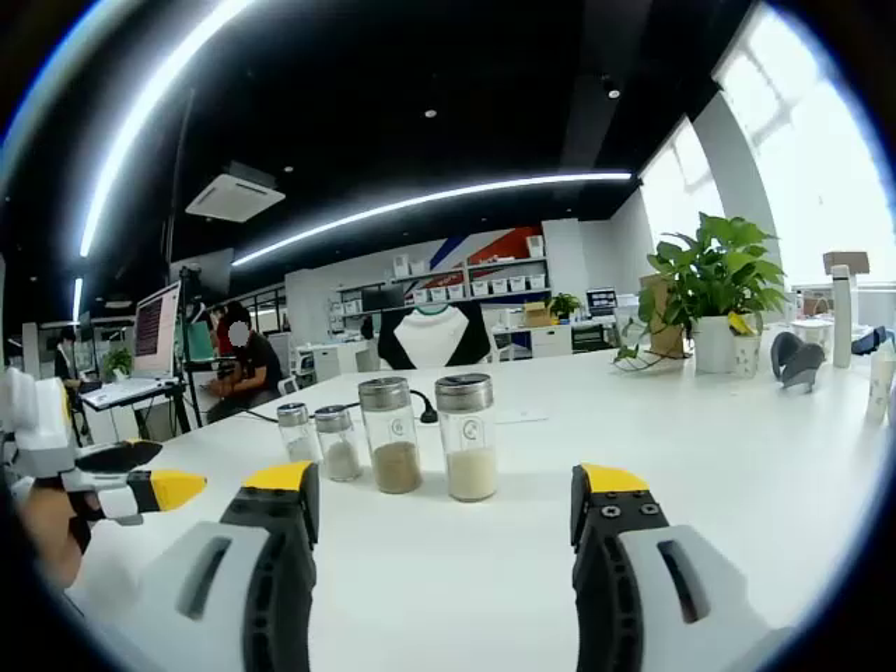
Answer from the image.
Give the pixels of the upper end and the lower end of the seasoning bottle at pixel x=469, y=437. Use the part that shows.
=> x=462, y=374 and x=476, y=500
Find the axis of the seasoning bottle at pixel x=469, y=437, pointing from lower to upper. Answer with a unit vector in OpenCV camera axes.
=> [-0.12, -0.99, -0.03]
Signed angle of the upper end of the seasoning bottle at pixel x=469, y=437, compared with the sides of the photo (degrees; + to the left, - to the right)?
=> 6
